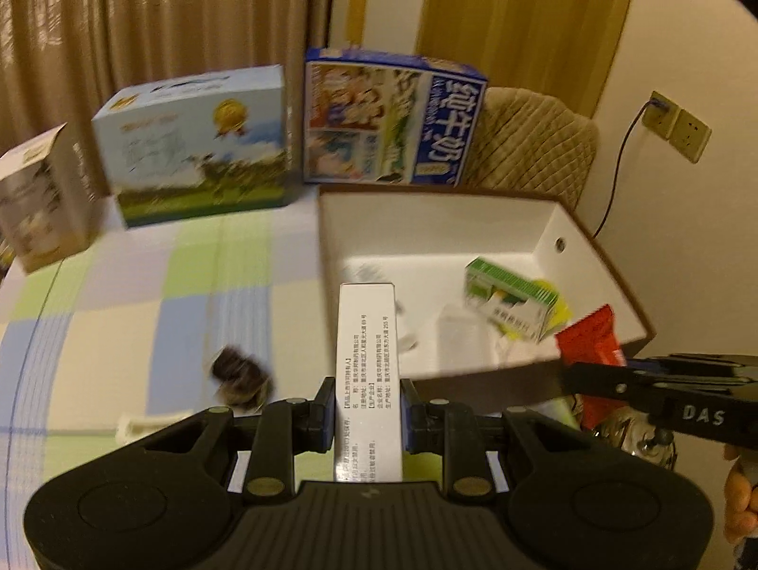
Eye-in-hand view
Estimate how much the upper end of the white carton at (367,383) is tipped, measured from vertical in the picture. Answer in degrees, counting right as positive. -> -3
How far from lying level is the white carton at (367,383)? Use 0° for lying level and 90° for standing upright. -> 8 degrees.
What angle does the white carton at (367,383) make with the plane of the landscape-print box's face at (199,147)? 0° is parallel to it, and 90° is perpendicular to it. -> 76 degrees.
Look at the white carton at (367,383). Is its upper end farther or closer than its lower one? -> Farther.
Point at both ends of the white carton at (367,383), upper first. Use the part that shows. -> (363,283) and (372,482)
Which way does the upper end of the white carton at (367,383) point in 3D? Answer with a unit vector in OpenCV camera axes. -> (-0.06, -0.83, 0.55)
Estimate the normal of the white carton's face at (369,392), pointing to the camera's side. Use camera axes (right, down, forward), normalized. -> (0.05, -0.55, -0.83)
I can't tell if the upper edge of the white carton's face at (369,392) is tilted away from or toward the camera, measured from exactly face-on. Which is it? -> Away from the camera.
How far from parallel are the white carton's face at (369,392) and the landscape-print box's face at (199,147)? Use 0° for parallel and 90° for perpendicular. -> 82 degrees.
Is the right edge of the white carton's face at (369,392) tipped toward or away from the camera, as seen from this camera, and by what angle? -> 2 degrees away from the camera.
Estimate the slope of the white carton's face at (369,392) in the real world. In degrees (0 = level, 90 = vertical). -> 10 degrees.
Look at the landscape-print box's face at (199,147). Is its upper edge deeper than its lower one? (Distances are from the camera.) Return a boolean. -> False
